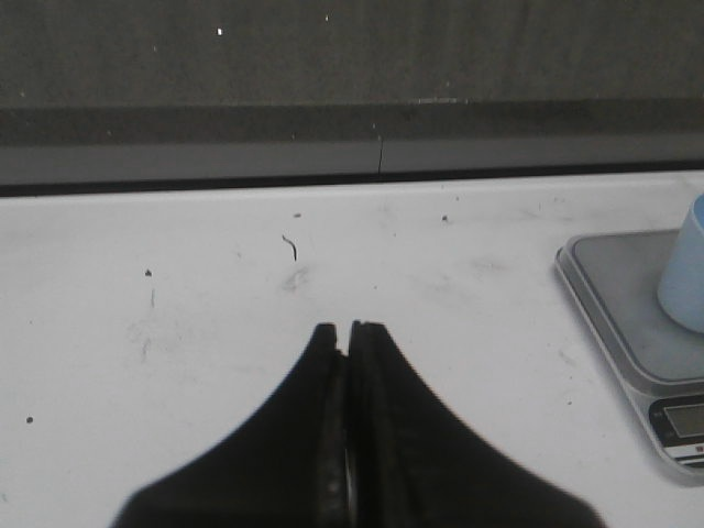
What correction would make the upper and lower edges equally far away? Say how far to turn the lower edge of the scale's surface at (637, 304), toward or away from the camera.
Turn it 44° away from the camera

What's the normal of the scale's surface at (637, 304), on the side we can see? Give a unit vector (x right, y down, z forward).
x=0.04, y=-0.68, z=-0.73

